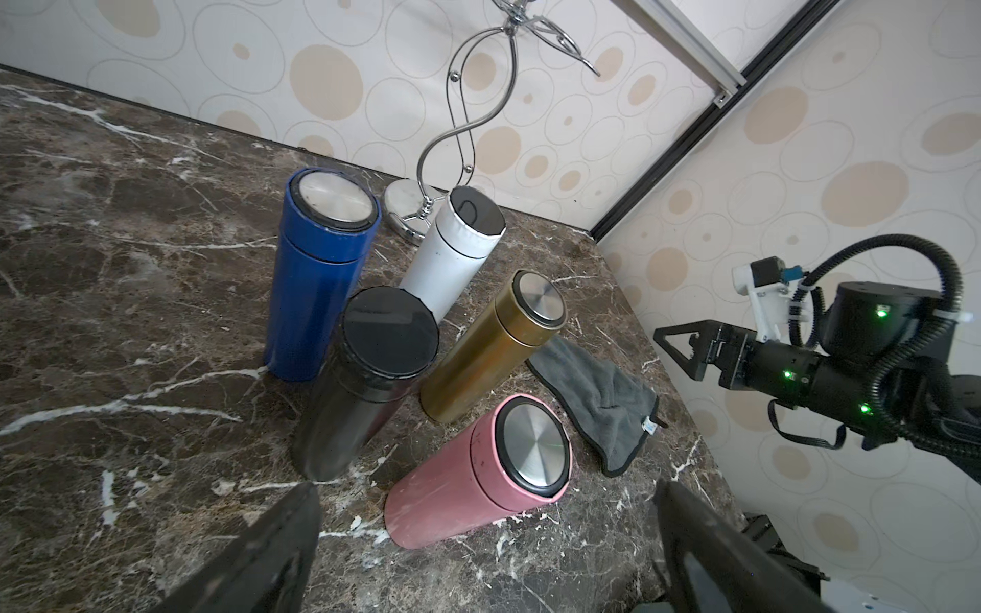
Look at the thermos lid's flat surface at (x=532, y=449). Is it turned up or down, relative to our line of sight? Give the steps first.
Normal (right, down, forward): (0.49, -0.52, -0.70)
Result: Up.
